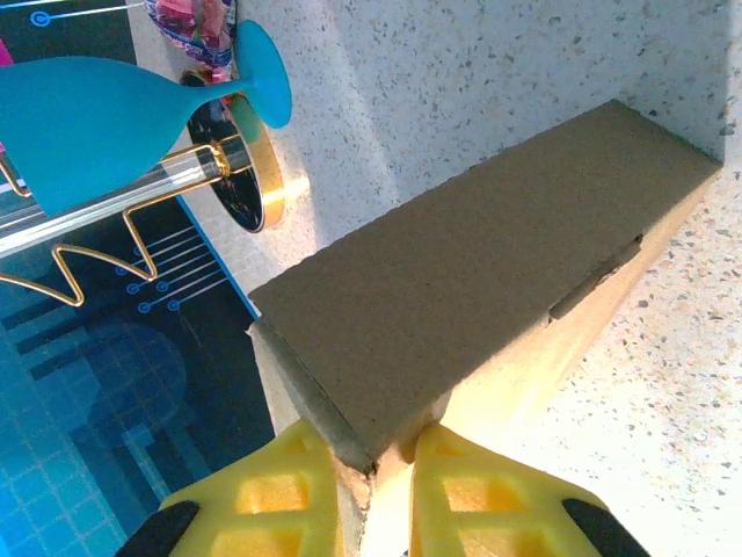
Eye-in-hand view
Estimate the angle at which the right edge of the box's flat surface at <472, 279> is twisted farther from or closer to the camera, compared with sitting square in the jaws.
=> Farther by 7 degrees.
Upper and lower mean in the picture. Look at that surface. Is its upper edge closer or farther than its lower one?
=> Farther.
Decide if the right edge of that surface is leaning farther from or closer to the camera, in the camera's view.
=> Farther.
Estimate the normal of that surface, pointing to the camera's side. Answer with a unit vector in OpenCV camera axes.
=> x=0.11, y=-0.61, z=-0.79
